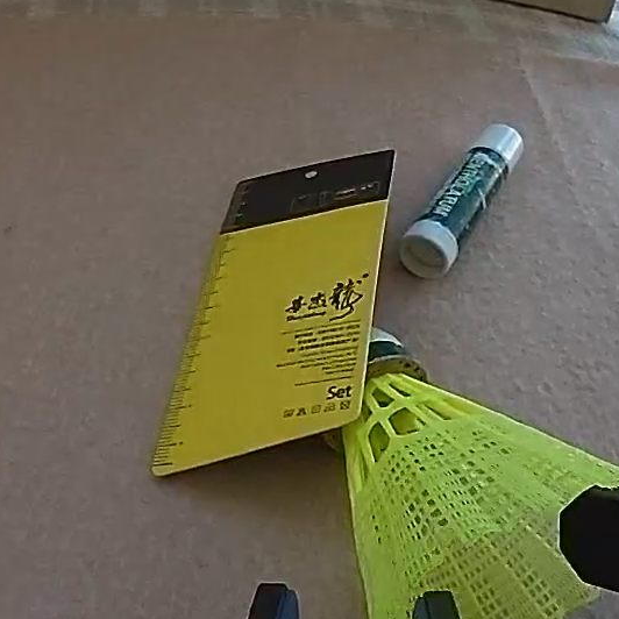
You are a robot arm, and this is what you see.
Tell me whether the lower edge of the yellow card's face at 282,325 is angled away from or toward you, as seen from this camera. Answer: Toward
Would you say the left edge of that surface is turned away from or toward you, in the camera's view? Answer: Away
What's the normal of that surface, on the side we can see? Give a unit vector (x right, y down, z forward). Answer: x=-0.42, y=-0.63, z=-0.66
